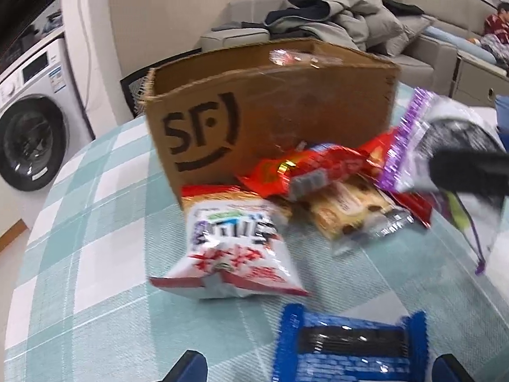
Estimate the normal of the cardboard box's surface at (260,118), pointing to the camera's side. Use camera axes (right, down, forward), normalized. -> x=0.29, y=0.56, z=-0.78
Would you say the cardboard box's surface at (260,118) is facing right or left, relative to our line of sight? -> right
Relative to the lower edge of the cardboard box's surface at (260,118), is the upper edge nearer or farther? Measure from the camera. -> nearer
